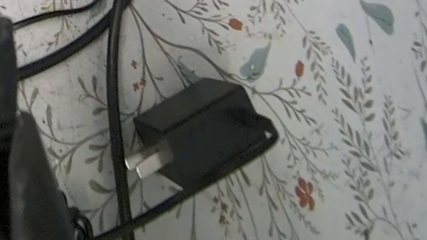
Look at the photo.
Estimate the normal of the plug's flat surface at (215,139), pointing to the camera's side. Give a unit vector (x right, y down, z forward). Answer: x=0.61, y=0.11, z=-0.78
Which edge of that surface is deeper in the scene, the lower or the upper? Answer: Lower.
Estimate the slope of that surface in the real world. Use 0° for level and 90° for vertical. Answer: 3°.
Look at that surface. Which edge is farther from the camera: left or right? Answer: Right.
